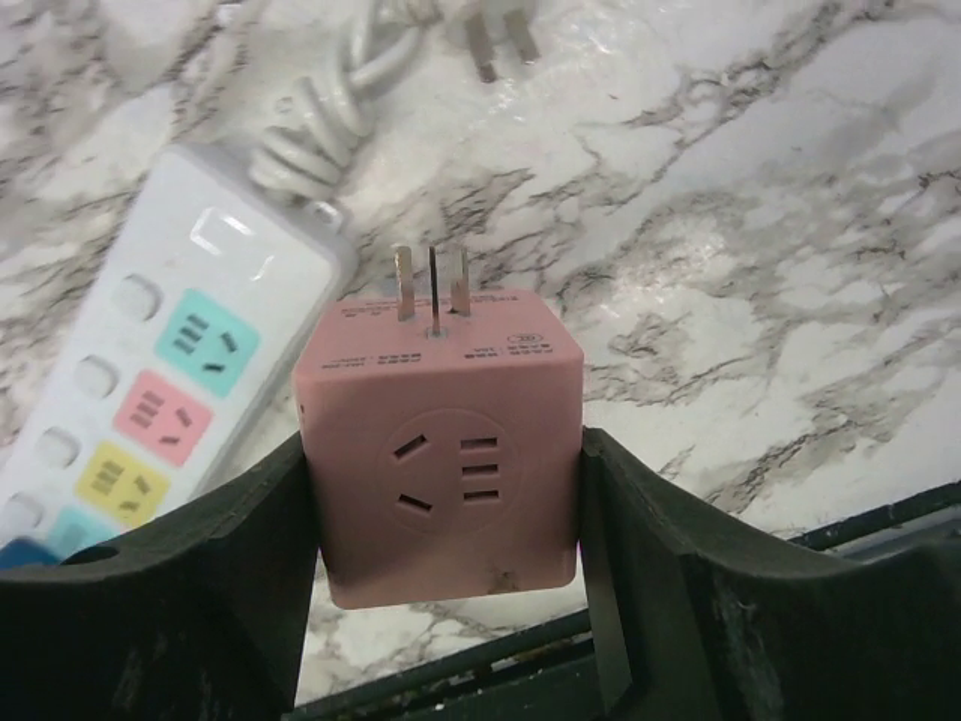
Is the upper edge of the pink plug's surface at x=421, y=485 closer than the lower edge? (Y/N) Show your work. Normal (right, down, forward): [0.09, 0.35, -0.93]
Result: Y
